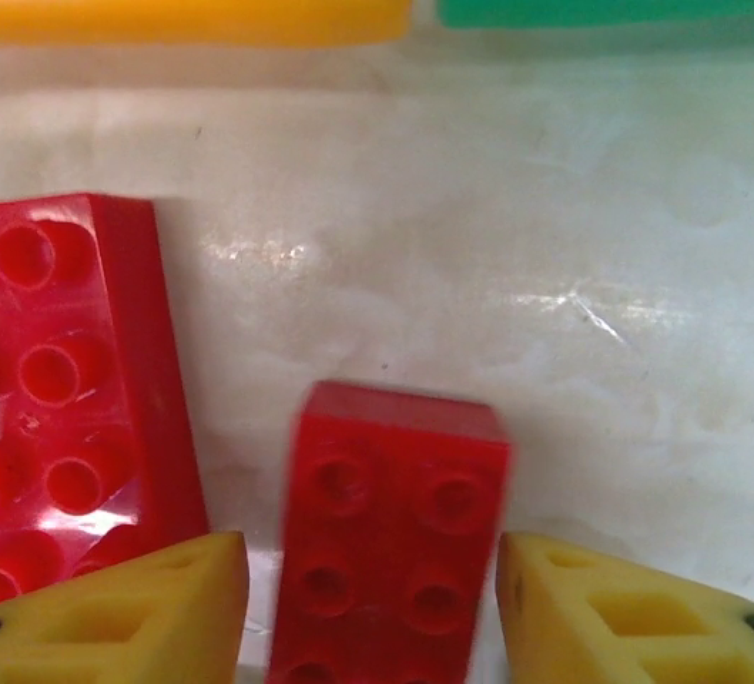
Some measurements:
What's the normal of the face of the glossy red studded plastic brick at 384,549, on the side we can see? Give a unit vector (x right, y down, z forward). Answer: x=-0.05, y=0.15, z=-0.99
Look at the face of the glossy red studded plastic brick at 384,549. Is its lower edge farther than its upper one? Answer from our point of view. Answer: Yes.
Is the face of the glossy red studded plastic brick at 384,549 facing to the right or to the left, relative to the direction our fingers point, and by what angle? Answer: Left by 4°.
